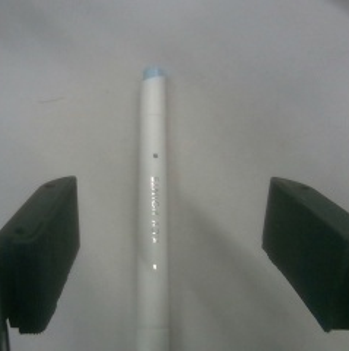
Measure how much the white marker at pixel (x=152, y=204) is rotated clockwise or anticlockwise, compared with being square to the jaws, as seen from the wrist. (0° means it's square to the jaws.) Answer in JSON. {"direction": "clockwise", "degrees": 1}
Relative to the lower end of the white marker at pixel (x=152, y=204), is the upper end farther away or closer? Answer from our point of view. farther away
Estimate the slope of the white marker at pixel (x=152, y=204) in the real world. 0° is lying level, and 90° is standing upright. 1 degree
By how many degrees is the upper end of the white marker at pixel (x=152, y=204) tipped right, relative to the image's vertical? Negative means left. 0
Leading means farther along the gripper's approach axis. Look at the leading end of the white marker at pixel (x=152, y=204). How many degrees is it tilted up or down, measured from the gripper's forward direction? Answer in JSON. {"direction": "up", "degrees": 54}
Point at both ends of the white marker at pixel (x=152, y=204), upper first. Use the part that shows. (x=153, y=67) and (x=151, y=350)
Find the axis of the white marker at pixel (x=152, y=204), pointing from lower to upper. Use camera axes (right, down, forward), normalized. [-0.02, -0.95, 0.32]
